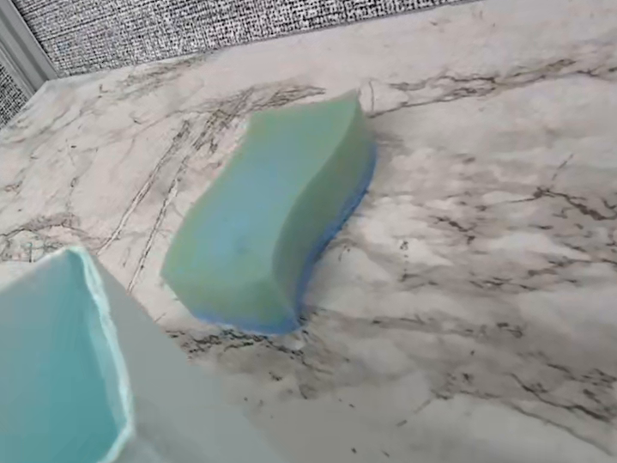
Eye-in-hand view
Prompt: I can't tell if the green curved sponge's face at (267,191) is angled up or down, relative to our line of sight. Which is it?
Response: Up

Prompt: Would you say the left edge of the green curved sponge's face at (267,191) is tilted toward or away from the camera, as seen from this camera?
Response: Away

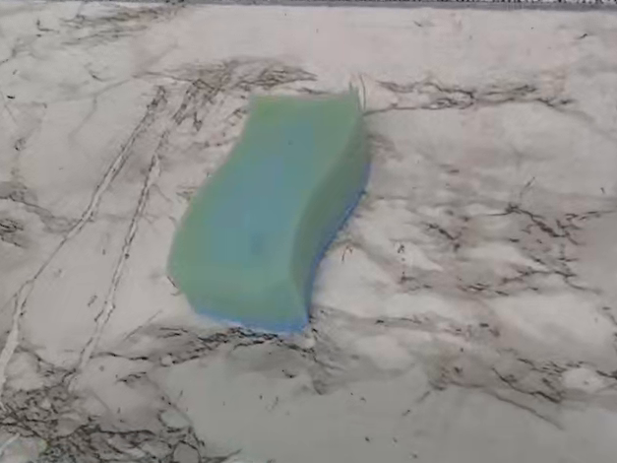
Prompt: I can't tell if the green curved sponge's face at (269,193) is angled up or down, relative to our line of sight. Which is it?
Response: Up

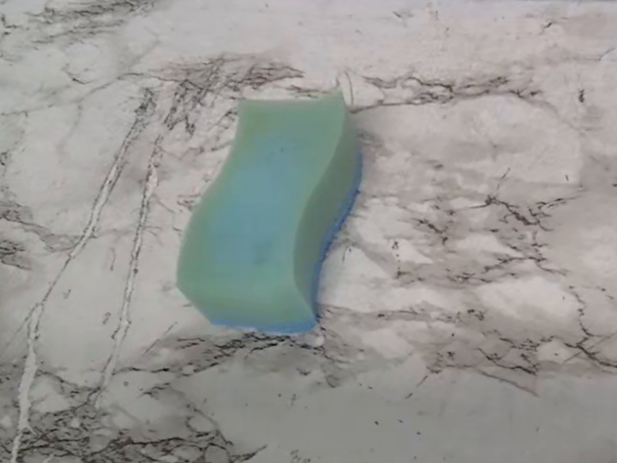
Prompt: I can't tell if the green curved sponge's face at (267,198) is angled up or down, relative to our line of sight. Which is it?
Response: Up

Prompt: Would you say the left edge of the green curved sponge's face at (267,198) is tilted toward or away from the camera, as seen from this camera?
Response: Away

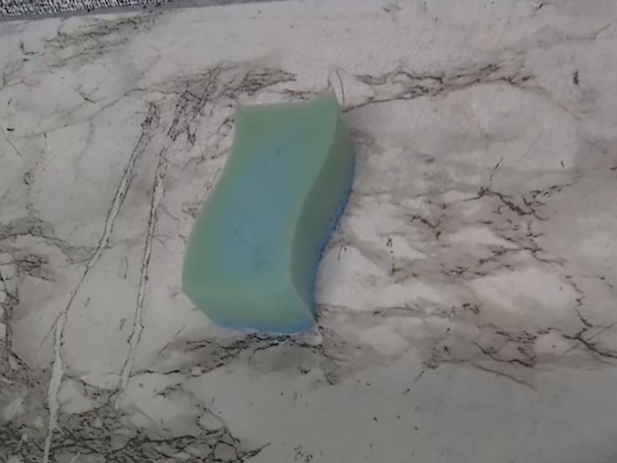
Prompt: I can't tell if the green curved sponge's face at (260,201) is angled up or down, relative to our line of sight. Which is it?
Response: Up

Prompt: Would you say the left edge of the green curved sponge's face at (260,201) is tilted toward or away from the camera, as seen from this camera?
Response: Away

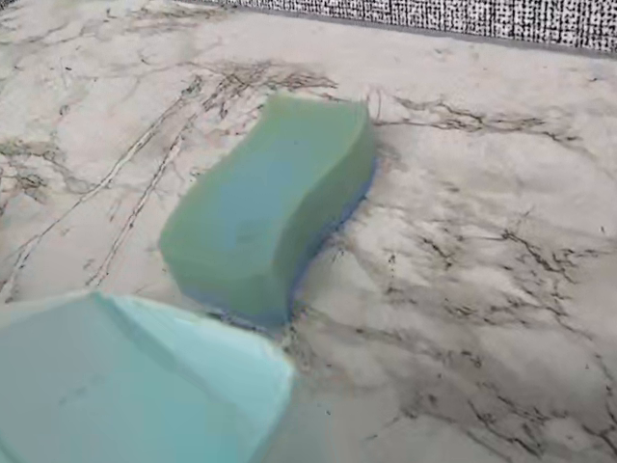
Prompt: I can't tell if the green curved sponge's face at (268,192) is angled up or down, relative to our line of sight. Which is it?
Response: Up

